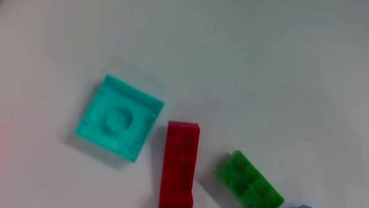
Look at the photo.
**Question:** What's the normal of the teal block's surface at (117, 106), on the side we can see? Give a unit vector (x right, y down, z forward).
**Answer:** [0.05, -0.09, -0.99]

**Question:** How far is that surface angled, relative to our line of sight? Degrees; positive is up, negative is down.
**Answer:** 5

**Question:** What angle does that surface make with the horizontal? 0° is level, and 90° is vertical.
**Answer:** 3°

